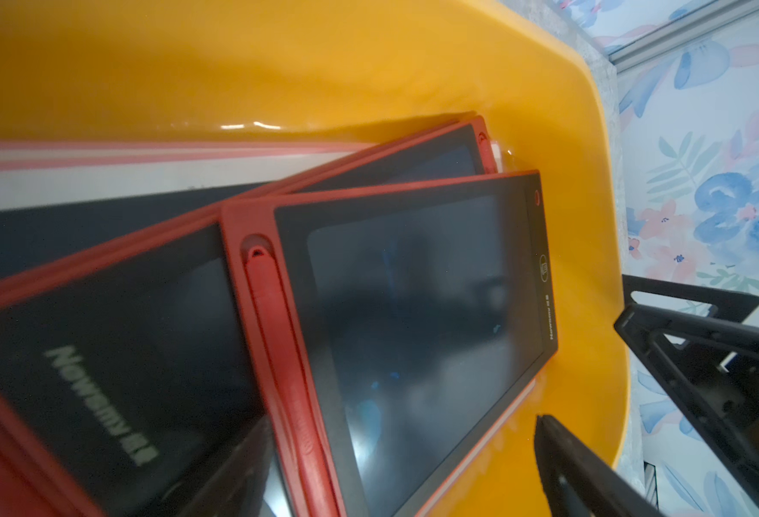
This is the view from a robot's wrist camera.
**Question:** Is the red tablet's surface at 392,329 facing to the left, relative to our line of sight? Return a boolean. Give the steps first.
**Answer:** Normal (right, down, forward): [0.57, -0.02, -0.82]
Result: False

